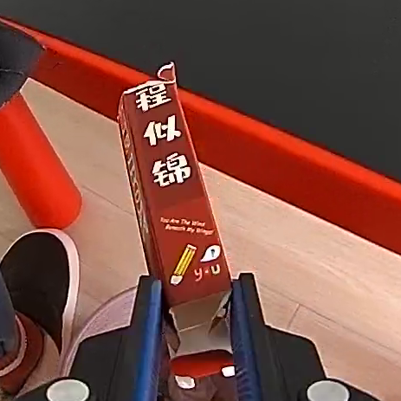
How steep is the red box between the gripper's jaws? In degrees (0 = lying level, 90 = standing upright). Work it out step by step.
Ends: upper (142, 70); lower (203, 327)
Axis, lower to upper (right, down, forward): (-0.22, -0.80, 0.56)
Up: (-0.09, -0.48, -0.87)
Result: 5 deg

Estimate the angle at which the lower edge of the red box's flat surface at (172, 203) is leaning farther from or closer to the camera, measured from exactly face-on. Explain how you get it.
Normal (right, down, forward): (-0.14, -0.54, -0.83)
Result: closer by 33 deg

